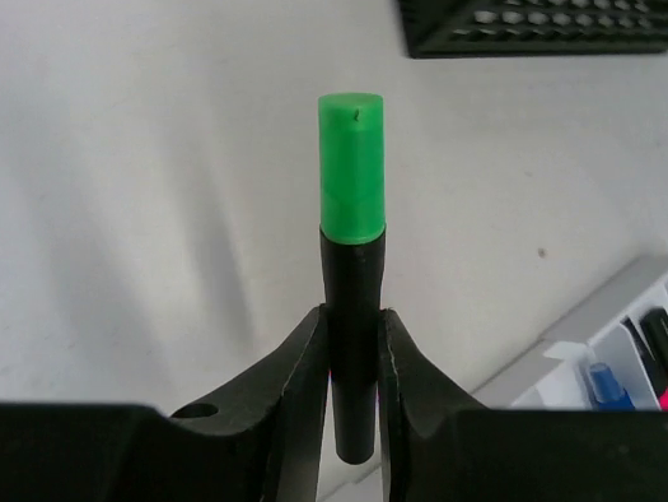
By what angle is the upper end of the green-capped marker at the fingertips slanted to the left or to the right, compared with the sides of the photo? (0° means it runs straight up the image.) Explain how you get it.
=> Ends: upper (348, 93); lower (356, 463)
Result: 1° to the left
